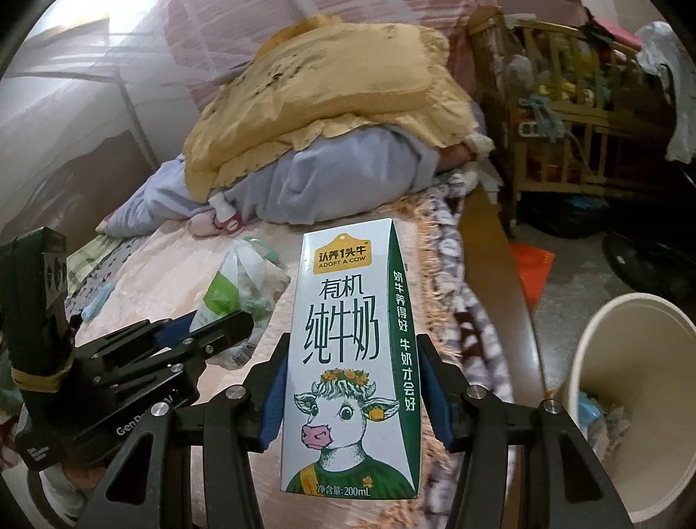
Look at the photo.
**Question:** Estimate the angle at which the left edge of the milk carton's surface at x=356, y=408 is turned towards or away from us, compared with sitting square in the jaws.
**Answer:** away by 17 deg

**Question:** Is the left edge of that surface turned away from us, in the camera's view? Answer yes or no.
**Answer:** yes

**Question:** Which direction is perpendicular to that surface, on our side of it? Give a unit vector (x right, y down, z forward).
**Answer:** x=-0.30, y=-0.56, z=-0.77

